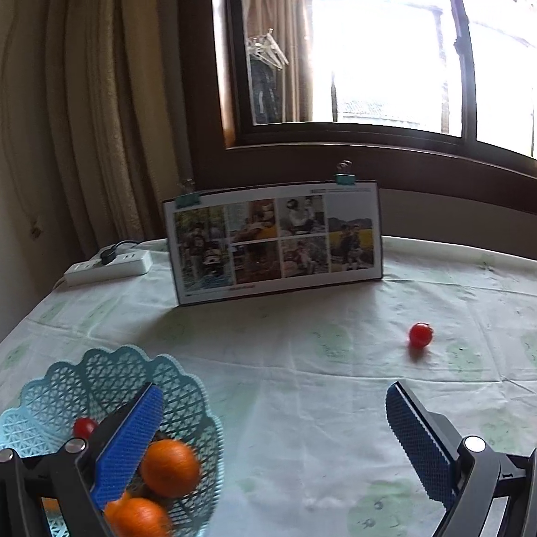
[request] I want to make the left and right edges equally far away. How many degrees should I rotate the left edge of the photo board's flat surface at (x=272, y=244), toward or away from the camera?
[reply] turn it 6° away from the camera
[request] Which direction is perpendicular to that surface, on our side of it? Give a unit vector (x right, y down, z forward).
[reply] x=0.10, y=0.16, z=-0.98
